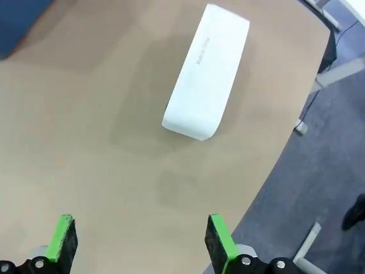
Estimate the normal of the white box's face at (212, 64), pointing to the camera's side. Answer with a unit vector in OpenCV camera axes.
(0.12, -0.12, -0.98)
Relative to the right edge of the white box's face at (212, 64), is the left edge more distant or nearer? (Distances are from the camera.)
nearer
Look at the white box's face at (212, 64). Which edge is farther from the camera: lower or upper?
the upper edge
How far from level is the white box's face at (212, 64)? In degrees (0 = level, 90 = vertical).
1°
